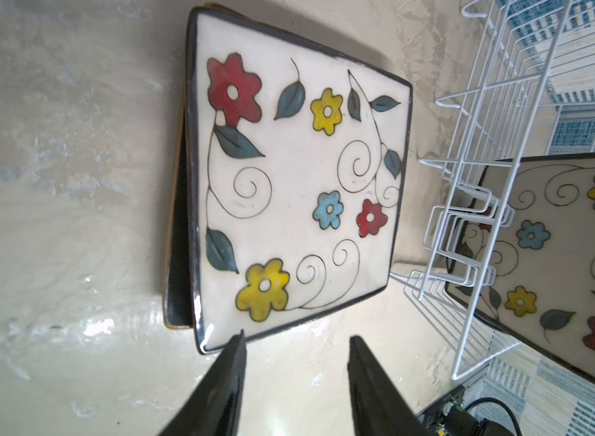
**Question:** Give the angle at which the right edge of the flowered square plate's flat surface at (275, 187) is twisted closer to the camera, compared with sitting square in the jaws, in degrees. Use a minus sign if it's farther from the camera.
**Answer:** -33

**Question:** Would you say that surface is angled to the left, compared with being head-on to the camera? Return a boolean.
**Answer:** false

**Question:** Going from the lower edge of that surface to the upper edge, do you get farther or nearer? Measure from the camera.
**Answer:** nearer

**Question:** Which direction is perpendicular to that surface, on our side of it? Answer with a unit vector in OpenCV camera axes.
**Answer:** (0.56, 0.22, -0.80)

